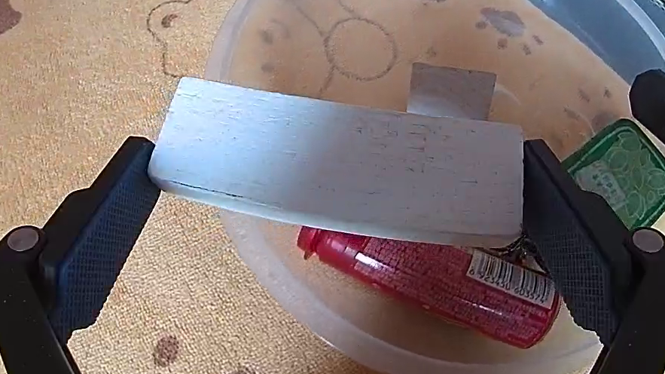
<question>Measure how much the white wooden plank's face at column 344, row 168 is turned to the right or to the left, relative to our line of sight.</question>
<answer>right by 1 deg</answer>
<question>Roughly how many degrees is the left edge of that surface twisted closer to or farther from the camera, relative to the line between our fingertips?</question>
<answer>farther by 1 deg</answer>
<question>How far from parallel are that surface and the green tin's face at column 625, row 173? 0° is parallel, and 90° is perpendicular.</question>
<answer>5 deg</answer>
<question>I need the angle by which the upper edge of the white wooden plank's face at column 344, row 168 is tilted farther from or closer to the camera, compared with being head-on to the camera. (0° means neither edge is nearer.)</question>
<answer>farther by 19 deg</answer>
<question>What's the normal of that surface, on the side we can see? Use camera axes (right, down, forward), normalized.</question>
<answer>x=0.00, y=-0.29, z=-0.96</answer>
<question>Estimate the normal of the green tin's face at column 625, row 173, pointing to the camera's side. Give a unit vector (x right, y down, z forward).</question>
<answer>x=0.03, y=-0.36, z=-0.93</answer>
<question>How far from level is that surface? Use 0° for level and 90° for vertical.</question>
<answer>2 deg</answer>
